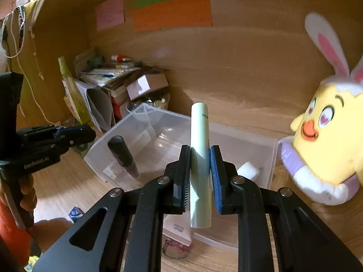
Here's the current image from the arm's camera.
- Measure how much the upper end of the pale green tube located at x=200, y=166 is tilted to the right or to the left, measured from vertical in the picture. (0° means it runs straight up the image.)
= 0 deg
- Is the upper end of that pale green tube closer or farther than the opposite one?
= farther
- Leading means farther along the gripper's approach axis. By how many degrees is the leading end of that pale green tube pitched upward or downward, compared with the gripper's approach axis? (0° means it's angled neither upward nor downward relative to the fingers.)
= upward by 43 deg
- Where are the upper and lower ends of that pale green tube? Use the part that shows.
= x=200, y=102 and x=200, y=228
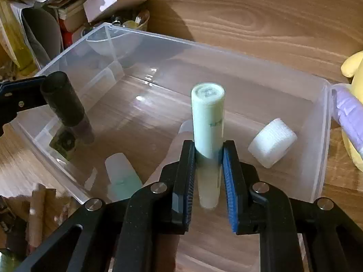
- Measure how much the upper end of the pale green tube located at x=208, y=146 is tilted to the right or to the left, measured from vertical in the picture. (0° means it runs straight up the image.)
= 0 deg
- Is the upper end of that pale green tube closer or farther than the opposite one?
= closer
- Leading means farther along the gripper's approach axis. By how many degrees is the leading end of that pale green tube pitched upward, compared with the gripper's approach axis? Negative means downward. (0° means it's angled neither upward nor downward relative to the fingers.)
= -73
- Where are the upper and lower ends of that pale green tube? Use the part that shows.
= x=208, y=82 and x=208, y=209
